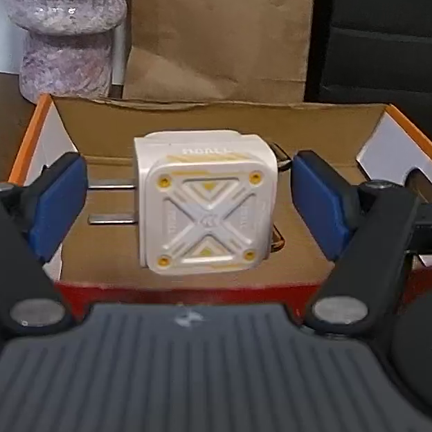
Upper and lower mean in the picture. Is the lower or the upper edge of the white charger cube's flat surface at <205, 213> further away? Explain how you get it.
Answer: Normal (right, down, forward): x=0.17, y=0.43, z=-0.89
Result: The lower edge.
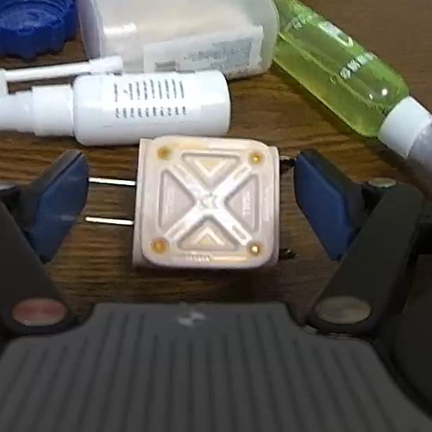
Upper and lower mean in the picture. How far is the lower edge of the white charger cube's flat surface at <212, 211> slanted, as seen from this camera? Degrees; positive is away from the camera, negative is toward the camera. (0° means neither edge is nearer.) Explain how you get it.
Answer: Normal (right, down, forward): x=0.08, y=-0.09, z=-0.99
Result: -6
